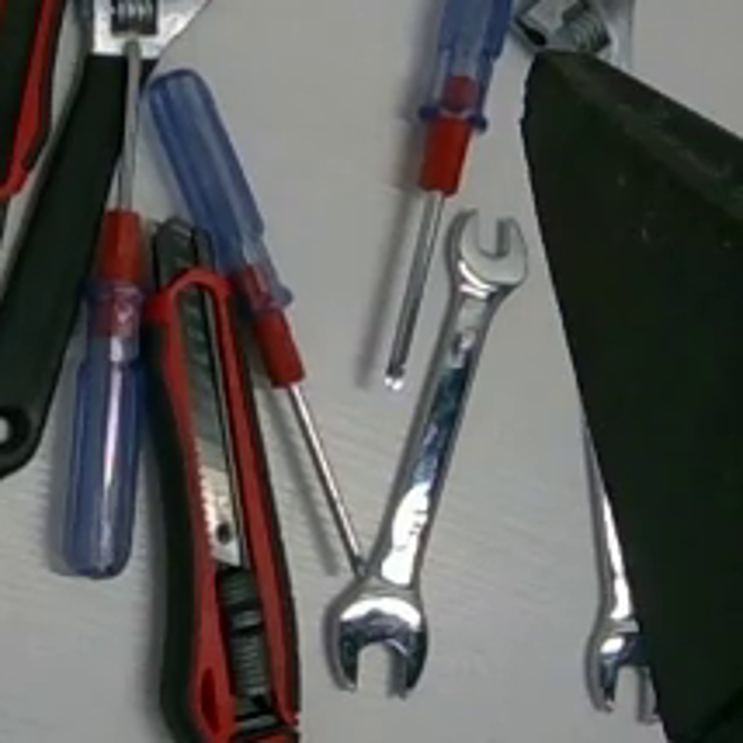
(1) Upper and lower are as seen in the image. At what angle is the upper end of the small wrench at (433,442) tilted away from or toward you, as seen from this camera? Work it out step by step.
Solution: Ends: upper (497,214); lower (362,691)
Axis, lower to upper (right, down, forward): (0.31, -0.92, 0.25)
Result: 13° away from me
